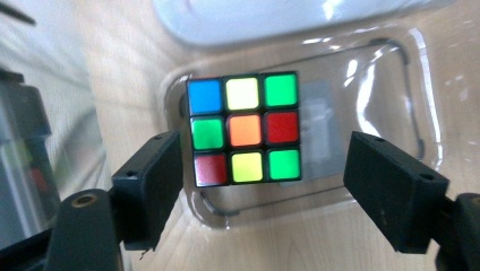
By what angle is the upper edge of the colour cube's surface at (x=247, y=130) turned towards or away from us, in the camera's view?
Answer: towards by 4°
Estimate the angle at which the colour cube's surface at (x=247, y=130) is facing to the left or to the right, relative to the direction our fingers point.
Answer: left by 1°
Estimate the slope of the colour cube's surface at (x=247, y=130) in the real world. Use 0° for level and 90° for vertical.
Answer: 2°
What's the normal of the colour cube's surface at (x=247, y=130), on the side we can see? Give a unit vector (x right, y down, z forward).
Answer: x=-0.02, y=0.10, z=-1.00
